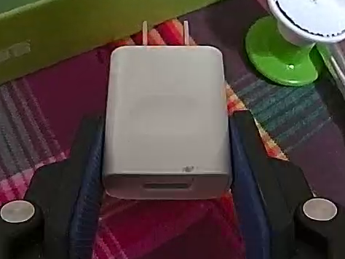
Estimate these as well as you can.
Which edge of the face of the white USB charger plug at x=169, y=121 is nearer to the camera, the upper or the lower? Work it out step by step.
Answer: Normal (right, down, forward): (0.03, -0.44, -0.90)
Result: The lower edge.
